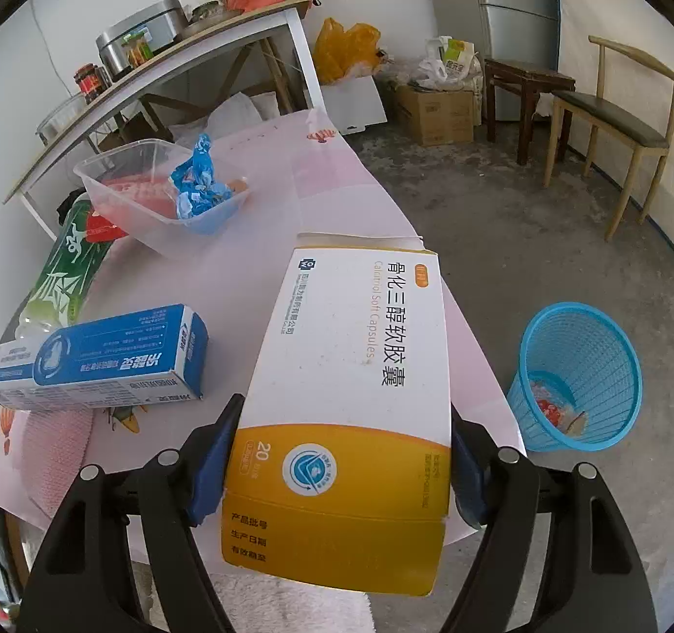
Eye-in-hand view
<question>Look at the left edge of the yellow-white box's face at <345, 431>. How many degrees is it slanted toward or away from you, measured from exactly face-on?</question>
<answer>Away by 4°</answer>
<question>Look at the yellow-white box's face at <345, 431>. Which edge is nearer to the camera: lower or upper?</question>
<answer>Lower</answer>
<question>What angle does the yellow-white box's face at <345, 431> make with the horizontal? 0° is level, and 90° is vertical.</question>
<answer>10°</answer>
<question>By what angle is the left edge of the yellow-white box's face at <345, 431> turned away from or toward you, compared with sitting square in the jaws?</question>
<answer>Away by 5°</answer>
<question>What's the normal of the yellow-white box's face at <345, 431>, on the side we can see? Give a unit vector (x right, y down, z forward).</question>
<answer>x=-0.08, y=-0.63, z=-0.77</answer>
